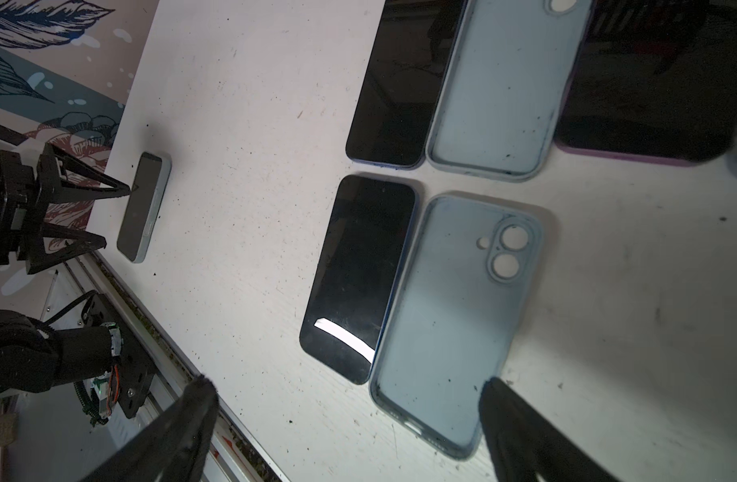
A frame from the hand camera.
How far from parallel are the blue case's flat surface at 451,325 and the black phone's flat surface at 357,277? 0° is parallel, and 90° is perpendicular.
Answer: 1°
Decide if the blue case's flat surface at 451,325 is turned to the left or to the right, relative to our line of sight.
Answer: left
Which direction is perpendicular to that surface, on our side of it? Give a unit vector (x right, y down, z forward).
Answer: x=-0.42, y=-0.13, z=-0.90
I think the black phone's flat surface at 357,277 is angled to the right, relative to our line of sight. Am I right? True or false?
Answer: false
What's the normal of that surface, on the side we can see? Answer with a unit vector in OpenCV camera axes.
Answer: x=-0.43, y=-0.11, z=-0.90
